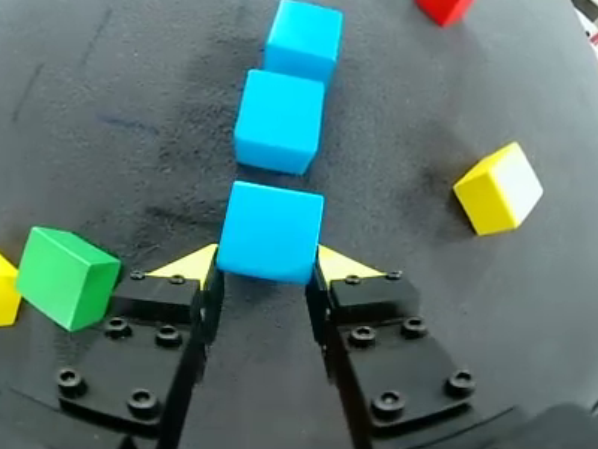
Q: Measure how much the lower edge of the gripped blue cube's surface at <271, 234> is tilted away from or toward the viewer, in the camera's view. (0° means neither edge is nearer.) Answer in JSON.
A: {"direction": "toward", "degrees": 1}
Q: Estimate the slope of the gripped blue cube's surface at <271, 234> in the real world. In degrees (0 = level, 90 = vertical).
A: 4°.
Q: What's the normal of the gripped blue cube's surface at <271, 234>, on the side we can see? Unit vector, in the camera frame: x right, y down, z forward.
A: x=0.11, y=-0.05, z=-0.99
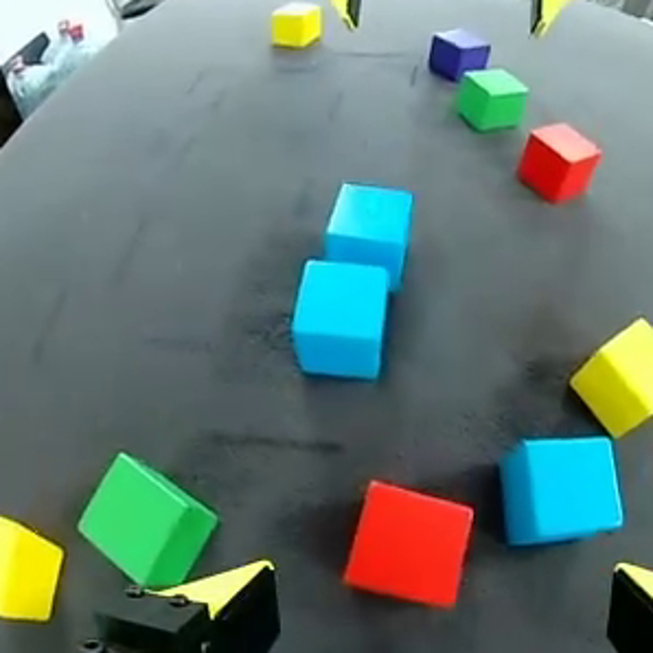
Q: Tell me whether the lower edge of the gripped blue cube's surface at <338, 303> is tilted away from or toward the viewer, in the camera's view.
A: Toward.
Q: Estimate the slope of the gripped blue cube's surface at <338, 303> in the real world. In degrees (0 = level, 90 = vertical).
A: 1°.
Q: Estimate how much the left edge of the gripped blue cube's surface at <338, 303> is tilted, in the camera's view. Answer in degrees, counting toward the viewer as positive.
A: -3
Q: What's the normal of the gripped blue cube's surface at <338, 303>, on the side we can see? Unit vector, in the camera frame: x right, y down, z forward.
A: x=-0.07, y=-0.52, z=-0.85
